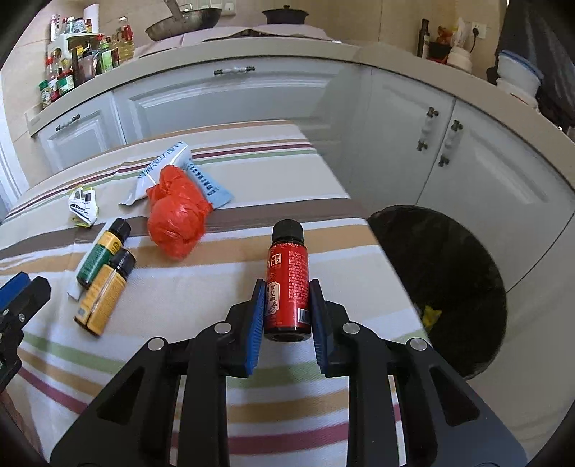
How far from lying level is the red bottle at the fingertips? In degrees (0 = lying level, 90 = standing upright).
1 deg
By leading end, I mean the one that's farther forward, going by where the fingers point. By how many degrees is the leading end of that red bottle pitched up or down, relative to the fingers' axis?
up by 33 deg
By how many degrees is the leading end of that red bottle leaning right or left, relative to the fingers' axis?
right by 1 deg
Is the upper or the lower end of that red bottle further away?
upper
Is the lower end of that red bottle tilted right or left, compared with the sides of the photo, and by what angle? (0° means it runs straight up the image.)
left by 1 deg
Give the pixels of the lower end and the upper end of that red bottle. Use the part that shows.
[286, 342] and [288, 219]
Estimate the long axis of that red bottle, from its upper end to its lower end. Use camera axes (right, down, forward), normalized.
(-0.01, 0.75, -0.66)
